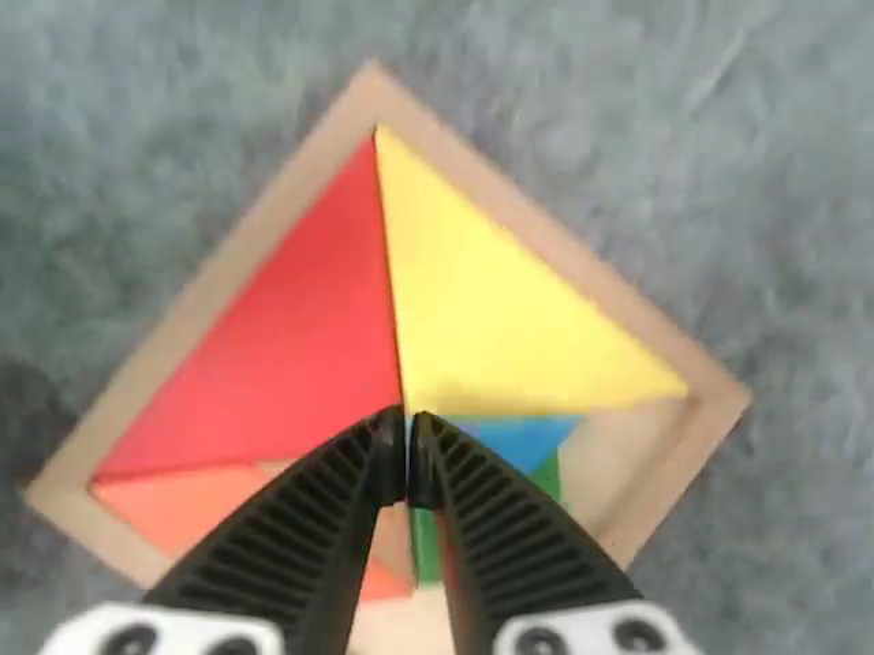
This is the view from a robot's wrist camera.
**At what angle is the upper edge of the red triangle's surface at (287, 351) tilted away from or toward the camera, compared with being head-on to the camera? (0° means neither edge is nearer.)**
Toward by 2 degrees

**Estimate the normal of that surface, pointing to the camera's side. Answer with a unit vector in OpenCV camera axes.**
(0.11, -0.01, -0.99)

